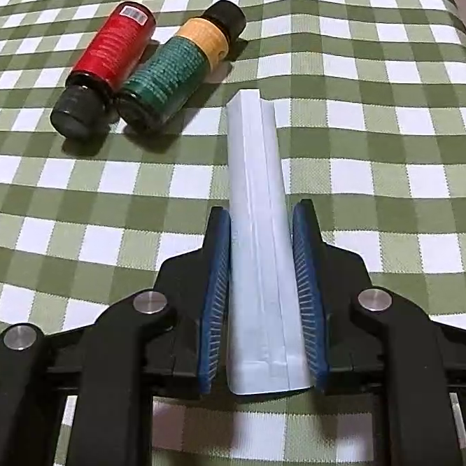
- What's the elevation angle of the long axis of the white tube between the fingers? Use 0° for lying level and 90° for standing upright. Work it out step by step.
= Ends: upper (251, 89); lower (272, 395)
Axis, lower to upper (right, down, forward): (-0.02, -0.91, 0.41)
Up: (-0.13, -0.44, -0.89)
Result: 2 degrees
